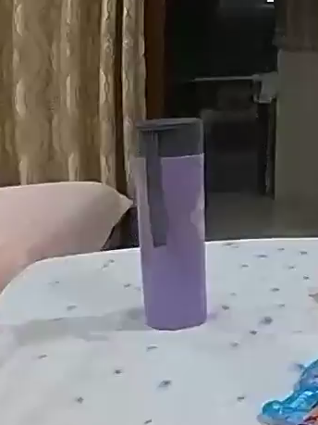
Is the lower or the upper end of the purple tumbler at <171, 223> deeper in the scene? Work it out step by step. Ends: upper <170, 118>; lower <177, 329>
Axis, lower to upper (right, down, forward): [-0.05, -0.97, -0.22]
Result: lower
